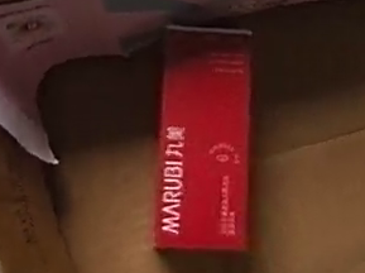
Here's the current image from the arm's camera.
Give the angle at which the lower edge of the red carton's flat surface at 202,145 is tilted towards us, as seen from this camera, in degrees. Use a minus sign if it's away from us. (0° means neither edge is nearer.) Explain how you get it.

Normal (right, down, forward): x=0.05, y=-0.17, z=-0.98
Result: 9

